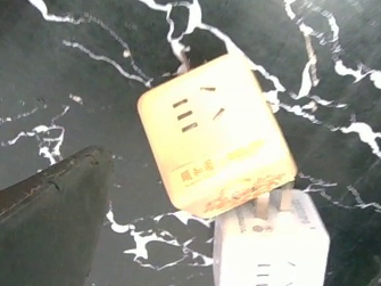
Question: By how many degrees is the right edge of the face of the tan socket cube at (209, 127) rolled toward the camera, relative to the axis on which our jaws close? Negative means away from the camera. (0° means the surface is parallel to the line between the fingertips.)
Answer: 5

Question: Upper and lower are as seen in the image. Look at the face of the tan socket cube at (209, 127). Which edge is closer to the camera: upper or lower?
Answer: lower

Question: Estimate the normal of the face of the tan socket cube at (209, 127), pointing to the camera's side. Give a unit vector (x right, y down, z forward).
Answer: (-0.22, -0.31, -0.93)

